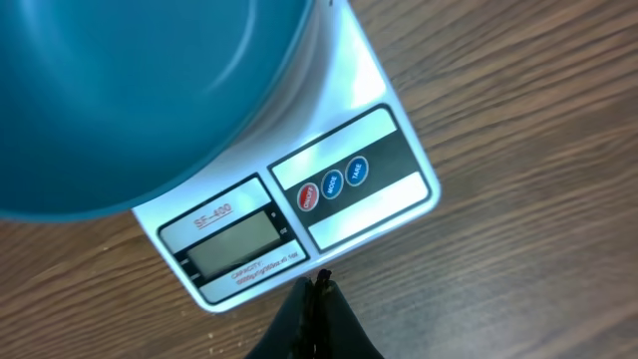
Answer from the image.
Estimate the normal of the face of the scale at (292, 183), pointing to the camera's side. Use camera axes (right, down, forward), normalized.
x=-0.04, y=0.23, z=-0.97
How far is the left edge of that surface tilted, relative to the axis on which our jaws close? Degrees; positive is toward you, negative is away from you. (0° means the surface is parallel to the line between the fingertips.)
-2
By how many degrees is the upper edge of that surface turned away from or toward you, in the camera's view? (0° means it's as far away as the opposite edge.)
toward by 14 deg
